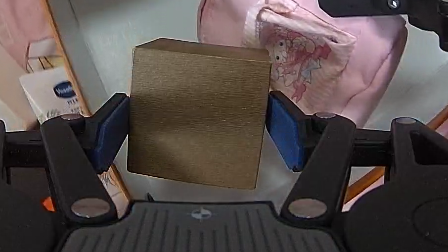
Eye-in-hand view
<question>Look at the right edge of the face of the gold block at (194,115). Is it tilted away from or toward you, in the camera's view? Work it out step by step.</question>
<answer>Normal (right, down, forward): x=-0.12, y=0.27, z=-0.96
Result: Toward me.</answer>
